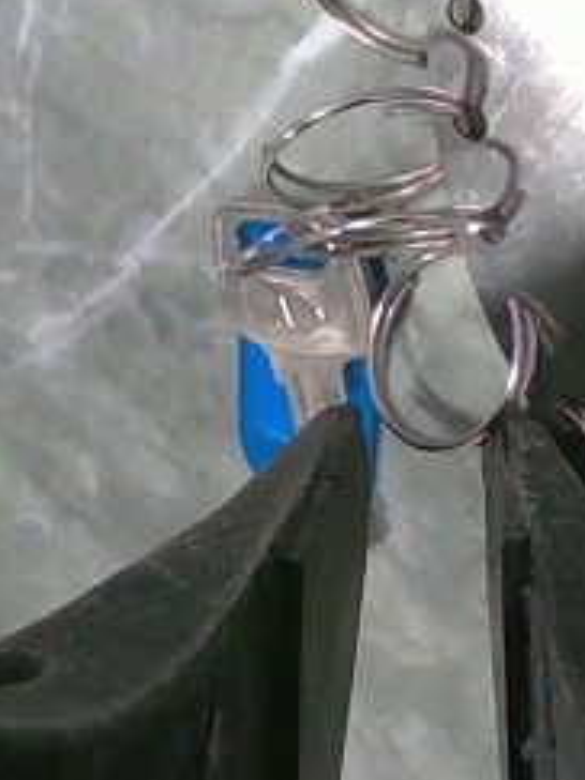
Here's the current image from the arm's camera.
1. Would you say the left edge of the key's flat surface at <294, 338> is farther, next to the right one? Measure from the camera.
Yes
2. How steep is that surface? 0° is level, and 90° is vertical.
4°
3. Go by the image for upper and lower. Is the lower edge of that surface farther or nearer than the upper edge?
Farther
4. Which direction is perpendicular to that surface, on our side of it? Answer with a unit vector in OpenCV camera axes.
(-0.68, 0.43, -0.60)
